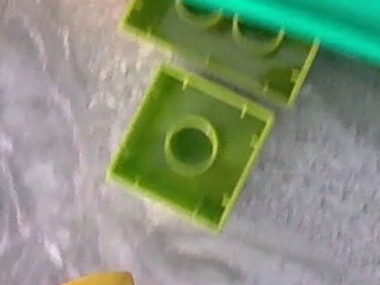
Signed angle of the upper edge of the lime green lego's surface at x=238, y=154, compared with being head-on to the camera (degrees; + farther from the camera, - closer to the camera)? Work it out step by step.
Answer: Normal (right, down, forward): [-0.16, 0.05, -0.99]
Result: -4
